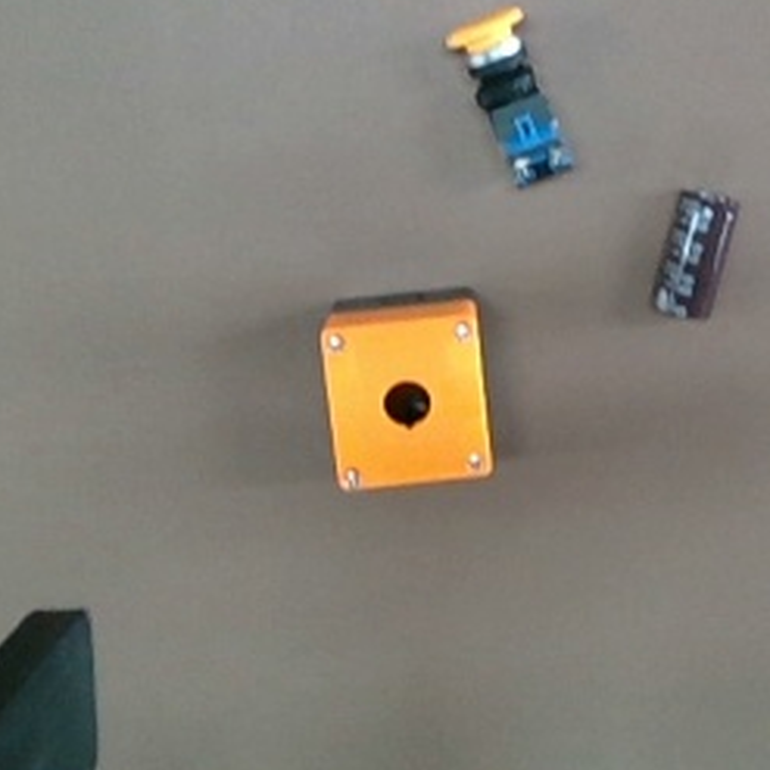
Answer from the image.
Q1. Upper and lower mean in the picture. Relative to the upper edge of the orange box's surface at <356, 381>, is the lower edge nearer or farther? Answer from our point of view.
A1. Farther.

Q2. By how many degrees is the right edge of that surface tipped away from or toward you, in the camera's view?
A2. 6° toward.

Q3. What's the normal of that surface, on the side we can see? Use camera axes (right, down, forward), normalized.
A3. x=-0.07, y=0.30, z=-0.95

